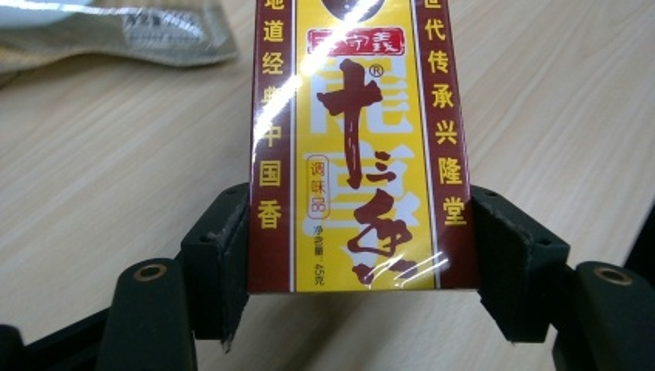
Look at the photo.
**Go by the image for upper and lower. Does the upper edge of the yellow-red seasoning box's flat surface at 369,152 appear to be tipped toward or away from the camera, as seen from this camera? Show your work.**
Normal (right, down, forward): [0.00, -0.19, -0.98]
Result: away from the camera

